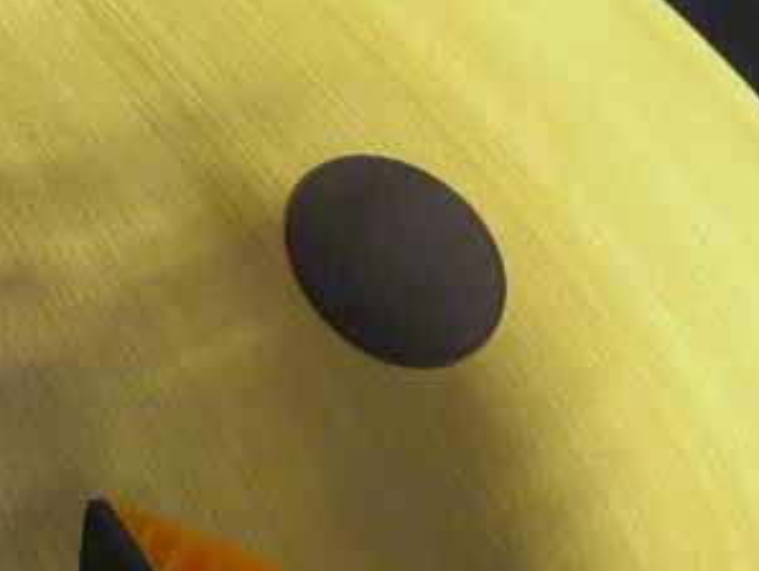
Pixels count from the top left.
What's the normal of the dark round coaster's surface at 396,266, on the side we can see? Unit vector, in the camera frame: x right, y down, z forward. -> (0.49, -0.47, -0.73)
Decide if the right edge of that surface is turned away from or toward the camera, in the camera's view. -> away
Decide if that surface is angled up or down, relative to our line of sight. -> up
